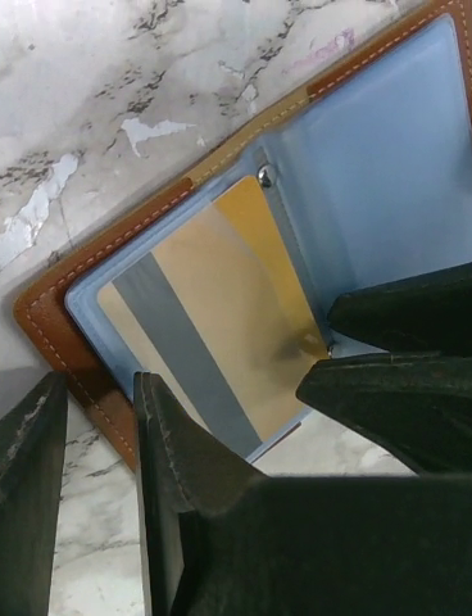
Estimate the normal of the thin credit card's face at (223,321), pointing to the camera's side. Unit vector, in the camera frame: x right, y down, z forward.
[0.56, 0.31, -0.77]
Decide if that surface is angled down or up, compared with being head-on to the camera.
Down
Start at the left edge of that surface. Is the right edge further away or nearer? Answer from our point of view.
Further away
